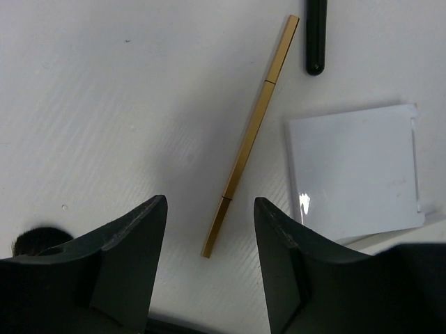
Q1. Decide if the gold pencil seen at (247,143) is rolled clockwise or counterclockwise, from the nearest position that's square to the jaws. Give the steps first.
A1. Ends: upper (294,16); lower (204,257)
Axis, lower to upper (right, down, forward): (0.34, -0.93, -0.09)
Fingers: (0.00, -0.76, 0.65)
Result: CW

